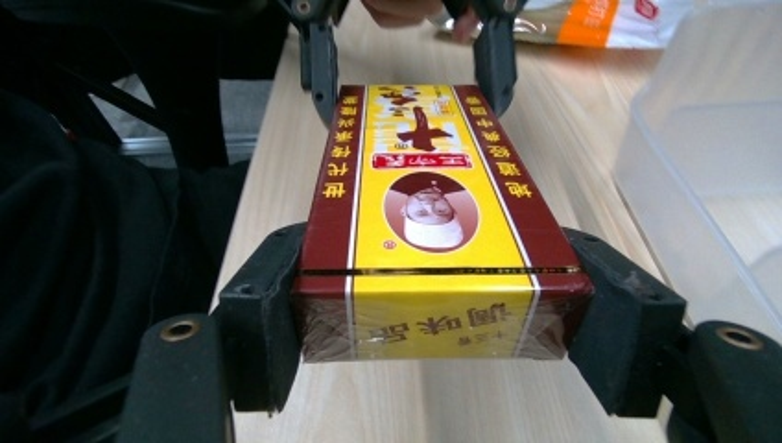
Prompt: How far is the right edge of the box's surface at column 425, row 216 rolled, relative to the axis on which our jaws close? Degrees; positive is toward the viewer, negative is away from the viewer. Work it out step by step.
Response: Normal (right, down, forward): x=0.01, y=-0.77, z=-0.64
Line between the fingertips: x=1.00, y=0.01, z=0.01
Result: 0

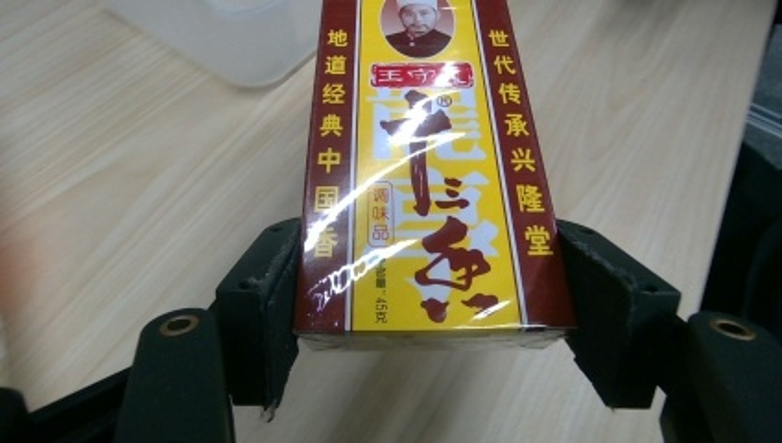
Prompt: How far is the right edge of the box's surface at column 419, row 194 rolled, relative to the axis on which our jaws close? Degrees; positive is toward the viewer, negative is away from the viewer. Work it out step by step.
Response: Normal (right, down, forward): x=0.02, y=-0.37, z=-0.93
Line between the fingertips: x=1.00, y=0.00, z=0.00
Result: -1

